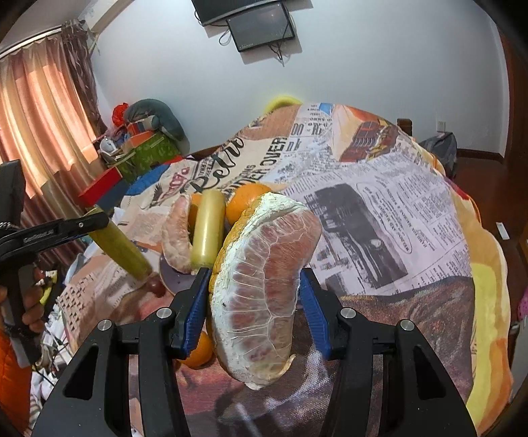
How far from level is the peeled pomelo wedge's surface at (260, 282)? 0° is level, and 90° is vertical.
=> 50 degrees.
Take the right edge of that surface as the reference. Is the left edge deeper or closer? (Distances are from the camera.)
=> Closer.
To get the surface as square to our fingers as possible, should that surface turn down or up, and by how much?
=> Turn it 32 degrees down.
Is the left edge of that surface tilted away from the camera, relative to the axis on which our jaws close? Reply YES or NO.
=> NO
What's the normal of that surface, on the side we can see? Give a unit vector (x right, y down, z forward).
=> (0.43, -0.29, -0.86)
